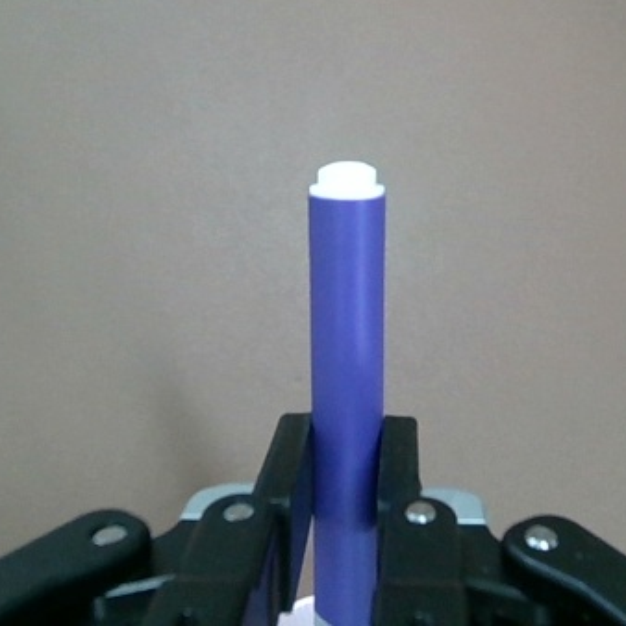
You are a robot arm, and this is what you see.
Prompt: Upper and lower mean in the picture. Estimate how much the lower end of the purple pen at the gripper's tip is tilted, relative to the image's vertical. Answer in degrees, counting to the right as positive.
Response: 0

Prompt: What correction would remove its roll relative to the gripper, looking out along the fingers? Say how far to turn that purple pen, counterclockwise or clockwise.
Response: turn it 1° CCW

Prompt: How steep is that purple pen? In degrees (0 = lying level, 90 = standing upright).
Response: 23°

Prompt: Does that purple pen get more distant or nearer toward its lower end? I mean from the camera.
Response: more distant

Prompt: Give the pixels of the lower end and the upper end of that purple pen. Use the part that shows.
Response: <346, 625> and <346, 162>

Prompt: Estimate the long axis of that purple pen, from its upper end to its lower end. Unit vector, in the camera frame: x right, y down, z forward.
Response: x=0.01, y=0.96, z=0.26

